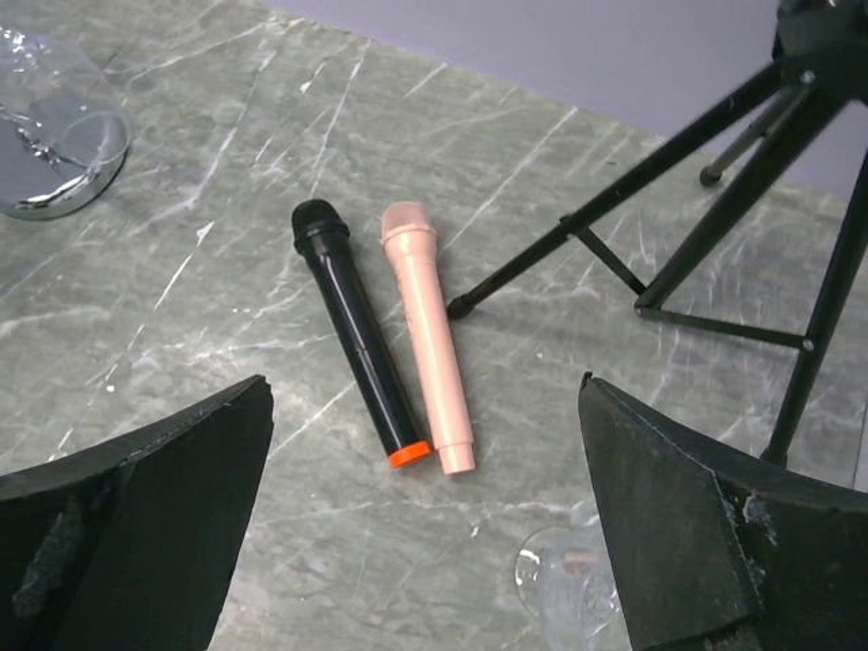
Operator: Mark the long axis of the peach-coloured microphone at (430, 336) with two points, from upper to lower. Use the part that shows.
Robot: (400, 202) and (460, 471)
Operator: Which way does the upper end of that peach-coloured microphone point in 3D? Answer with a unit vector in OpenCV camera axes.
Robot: [-0.21, -0.94, 0.28]
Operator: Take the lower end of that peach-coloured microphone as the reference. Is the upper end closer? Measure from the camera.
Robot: no
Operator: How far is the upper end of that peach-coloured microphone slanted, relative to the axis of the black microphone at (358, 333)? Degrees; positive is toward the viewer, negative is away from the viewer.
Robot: 0
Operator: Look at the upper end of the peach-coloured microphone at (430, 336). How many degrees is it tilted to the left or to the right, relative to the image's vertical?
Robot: to the left by 13 deg
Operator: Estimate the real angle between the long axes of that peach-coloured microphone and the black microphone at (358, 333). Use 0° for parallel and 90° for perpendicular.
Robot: 11 deg
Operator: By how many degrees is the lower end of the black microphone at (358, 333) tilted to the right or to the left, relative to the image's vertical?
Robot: to the right by 22 deg
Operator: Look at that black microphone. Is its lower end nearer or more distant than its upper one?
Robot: nearer
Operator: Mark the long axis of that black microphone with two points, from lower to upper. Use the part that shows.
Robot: (412, 461) and (304, 201)
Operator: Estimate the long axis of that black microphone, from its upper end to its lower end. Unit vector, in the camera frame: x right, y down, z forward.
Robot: [0.40, 0.88, -0.27]
